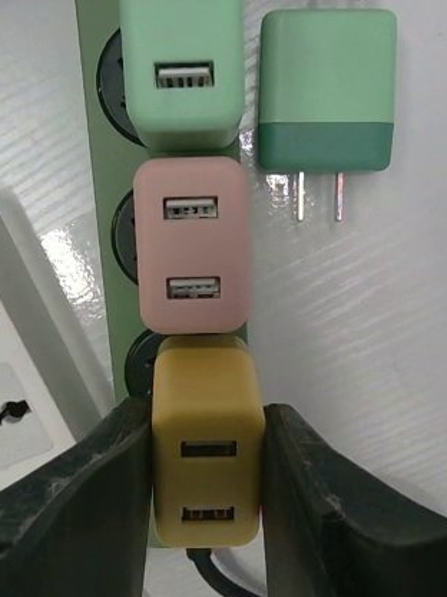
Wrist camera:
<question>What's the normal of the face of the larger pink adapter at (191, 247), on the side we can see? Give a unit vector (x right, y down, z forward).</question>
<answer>(0.04, 0.17, -0.98)</answer>
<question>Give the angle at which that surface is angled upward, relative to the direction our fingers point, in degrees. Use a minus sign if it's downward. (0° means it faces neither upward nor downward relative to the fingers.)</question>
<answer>36</answer>
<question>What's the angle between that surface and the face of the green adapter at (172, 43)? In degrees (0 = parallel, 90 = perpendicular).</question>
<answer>1 degree</answer>
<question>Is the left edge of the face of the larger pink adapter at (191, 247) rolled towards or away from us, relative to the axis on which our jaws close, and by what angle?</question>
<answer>2 degrees towards</answer>
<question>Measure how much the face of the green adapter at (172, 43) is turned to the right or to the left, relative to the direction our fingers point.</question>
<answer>1 degree right</answer>
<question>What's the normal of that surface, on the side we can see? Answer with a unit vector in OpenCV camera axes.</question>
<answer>(0.03, 0.18, -0.98)</answer>
